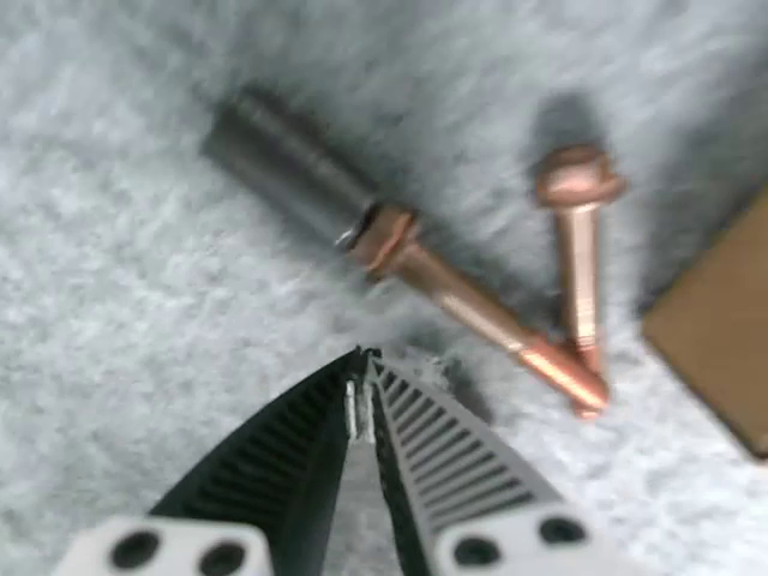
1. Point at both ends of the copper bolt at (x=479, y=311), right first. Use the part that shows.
(x=606, y=404) and (x=364, y=227)
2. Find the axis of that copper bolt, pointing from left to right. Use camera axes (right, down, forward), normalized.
(0.79, 0.55, 0.27)
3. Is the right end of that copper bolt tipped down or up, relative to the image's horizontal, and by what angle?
down by 36 degrees
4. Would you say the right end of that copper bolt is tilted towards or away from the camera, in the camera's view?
away from the camera
